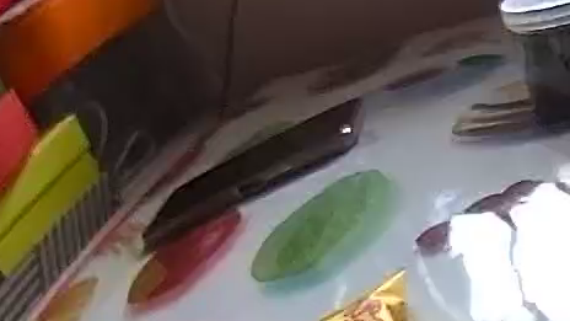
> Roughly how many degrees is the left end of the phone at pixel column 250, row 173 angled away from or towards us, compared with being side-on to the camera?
Away by 22 degrees.
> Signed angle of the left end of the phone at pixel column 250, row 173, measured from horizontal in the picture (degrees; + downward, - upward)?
28
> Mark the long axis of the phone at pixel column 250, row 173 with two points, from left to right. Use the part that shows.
column 139, row 236 and column 365, row 117
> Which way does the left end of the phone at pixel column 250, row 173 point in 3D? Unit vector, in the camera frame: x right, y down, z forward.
x=-0.86, y=0.39, z=0.32
